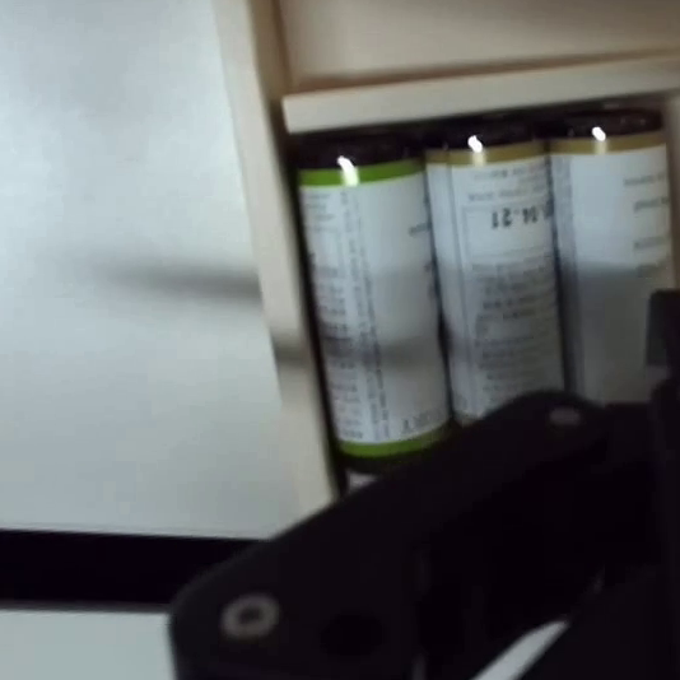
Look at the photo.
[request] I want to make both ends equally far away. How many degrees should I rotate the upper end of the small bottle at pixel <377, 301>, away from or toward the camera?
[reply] turn it 16° away from the camera
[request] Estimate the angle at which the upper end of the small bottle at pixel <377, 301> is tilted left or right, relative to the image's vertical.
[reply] 7° left
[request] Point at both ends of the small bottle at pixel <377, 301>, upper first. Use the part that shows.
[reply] <357, 135> and <396, 469>
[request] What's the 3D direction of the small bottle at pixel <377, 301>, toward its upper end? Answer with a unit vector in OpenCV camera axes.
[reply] [-0.13, -0.94, -0.31]
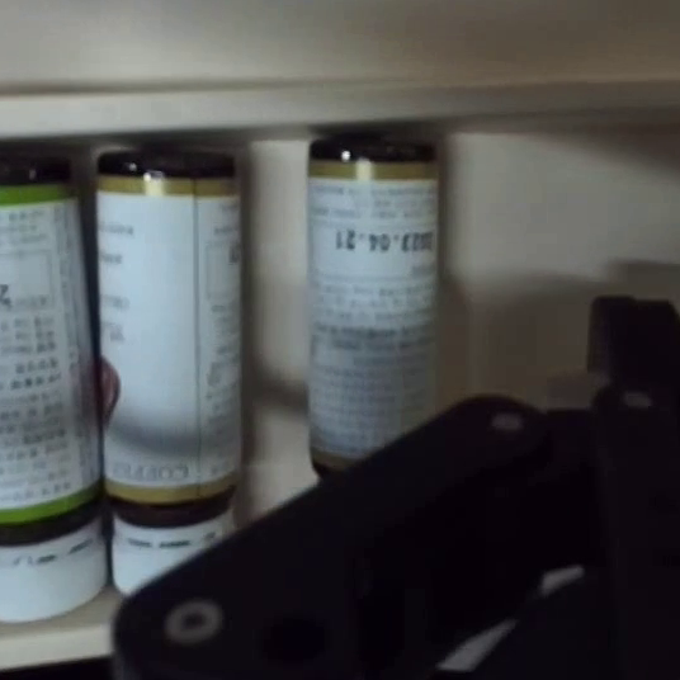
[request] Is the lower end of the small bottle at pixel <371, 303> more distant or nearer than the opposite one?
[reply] more distant
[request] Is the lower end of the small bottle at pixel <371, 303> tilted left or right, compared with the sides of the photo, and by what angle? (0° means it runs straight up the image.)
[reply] 0°
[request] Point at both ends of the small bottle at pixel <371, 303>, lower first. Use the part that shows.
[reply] <371, 472> and <371, 136>
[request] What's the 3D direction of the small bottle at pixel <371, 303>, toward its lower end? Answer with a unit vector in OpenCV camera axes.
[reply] [0.01, 0.97, 0.23]
